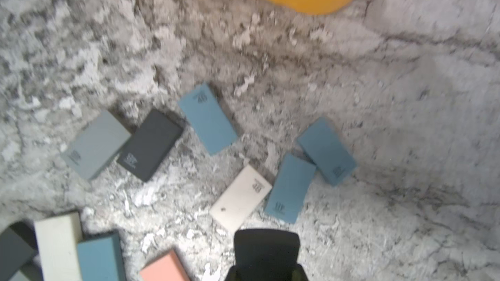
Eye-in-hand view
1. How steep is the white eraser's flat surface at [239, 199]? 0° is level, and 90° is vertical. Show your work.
Normal (right, down, forward): [0.00, -0.02, -1.00]
Up: [0.00, -0.02, -1.00]
Result: 0°.
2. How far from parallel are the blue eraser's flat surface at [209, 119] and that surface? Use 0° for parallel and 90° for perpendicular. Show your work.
Normal (right, down, forward): [-0.01, 0.01, -1.00]
Other normal: [0.00, -0.02, -1.00]
Result: 2°.
